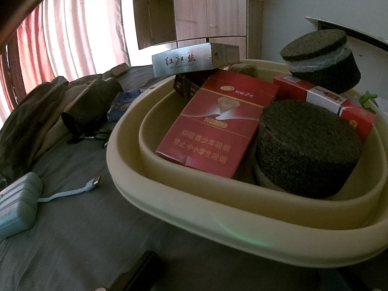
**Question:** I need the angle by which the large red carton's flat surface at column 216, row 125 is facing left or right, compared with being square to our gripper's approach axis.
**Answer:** 0°

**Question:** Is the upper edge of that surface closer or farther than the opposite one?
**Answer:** farther

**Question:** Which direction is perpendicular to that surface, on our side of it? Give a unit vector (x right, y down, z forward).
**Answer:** x=-0.19, y=-0.48, z=-0.85

